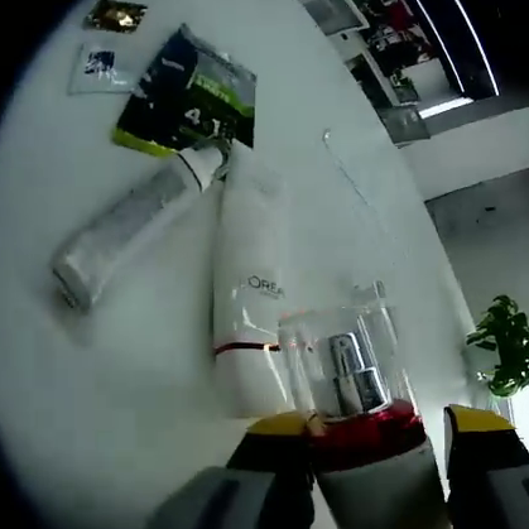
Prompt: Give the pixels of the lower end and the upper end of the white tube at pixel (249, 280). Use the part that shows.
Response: (255, 416) and (266, 145)

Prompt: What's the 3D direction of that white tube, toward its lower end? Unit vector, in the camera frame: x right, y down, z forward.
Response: [-0.02, 0.82, -0.58]

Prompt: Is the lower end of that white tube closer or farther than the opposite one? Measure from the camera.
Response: Closer.

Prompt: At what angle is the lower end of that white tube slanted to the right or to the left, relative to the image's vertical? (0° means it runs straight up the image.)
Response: To the left by 2 degrees.

